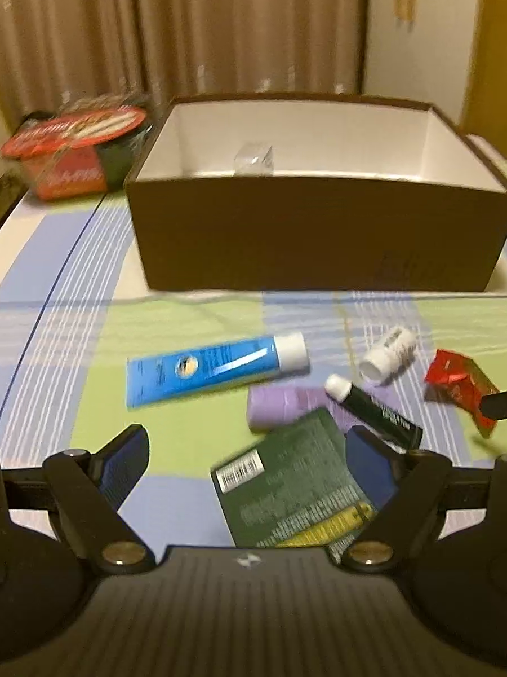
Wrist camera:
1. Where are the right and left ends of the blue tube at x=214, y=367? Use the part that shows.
x=306, y=348 and x=122, y=385
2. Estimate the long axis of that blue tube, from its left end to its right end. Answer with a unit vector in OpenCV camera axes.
x=0.98, y=-0.20, z=-0.06
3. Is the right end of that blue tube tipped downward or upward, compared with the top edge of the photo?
Up.
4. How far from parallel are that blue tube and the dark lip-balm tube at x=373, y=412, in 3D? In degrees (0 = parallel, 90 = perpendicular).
47 deg.
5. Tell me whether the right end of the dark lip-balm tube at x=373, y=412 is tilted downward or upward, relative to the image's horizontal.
Down.
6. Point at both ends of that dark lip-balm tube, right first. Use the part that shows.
x=420, y=445 and x=327, y=379
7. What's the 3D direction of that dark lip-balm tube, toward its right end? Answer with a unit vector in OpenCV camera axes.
x=0.82, y=0.58, z=-0.02
